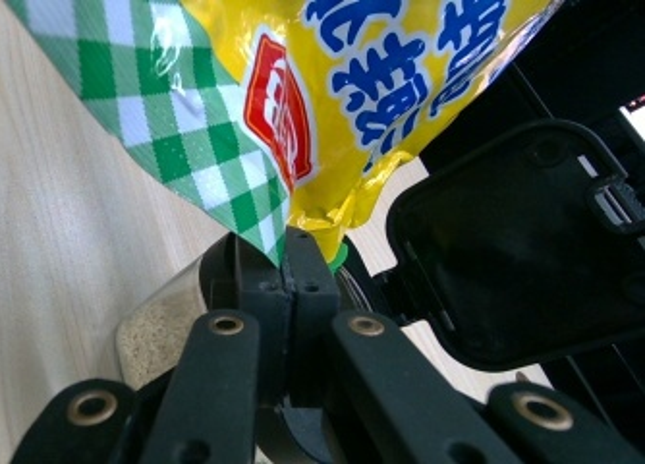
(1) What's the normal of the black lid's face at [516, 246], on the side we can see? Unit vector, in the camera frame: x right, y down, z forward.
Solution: x=-0.48, y=-0.02, z=-0.88
